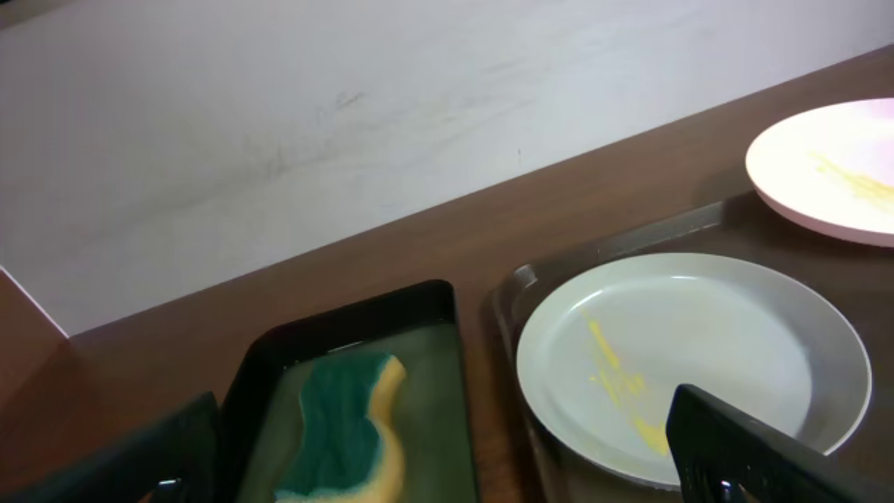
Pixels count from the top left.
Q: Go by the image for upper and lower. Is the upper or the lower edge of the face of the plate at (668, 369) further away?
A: Upper
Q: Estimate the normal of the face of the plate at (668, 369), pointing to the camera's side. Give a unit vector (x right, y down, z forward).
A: (-0.32, -0.82, -0.48)
